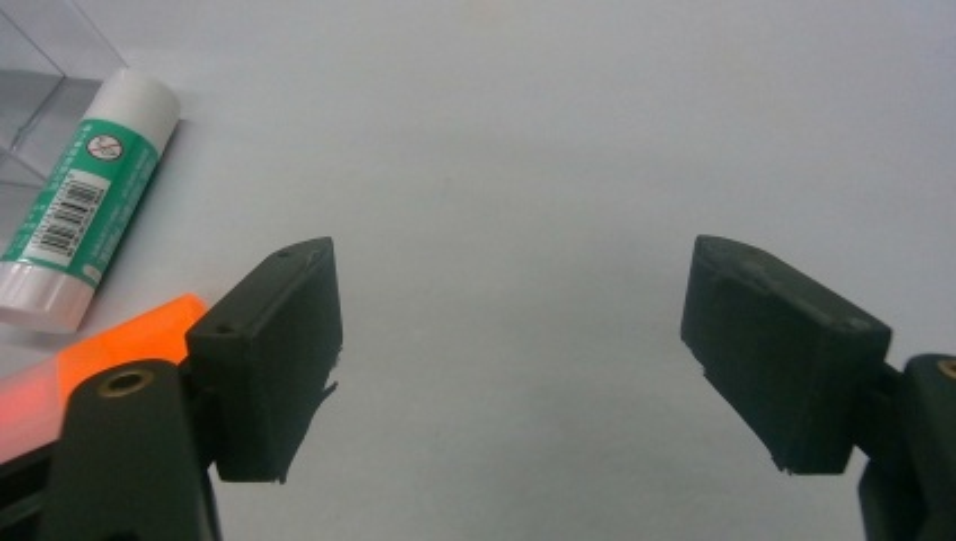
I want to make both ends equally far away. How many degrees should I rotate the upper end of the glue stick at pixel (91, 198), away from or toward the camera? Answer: turn it 25 degrees toward the camera
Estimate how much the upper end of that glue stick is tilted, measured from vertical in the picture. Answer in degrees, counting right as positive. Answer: 25
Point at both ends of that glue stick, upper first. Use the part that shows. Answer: (148, 78) and (30, 328)
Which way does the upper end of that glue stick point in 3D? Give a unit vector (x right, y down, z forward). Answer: x=0.06, y=-0.90, z=0.43
